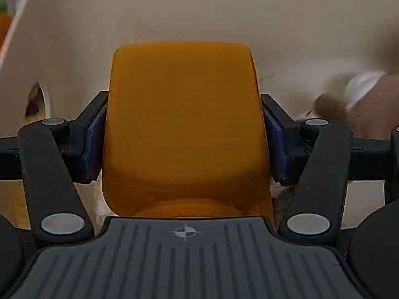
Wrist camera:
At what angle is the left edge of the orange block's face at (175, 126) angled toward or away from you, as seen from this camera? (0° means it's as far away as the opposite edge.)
0°

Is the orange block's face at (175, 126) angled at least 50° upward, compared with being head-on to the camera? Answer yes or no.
No

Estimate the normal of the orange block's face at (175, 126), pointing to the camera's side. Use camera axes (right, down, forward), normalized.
[0.04, -0.40, -0.91]

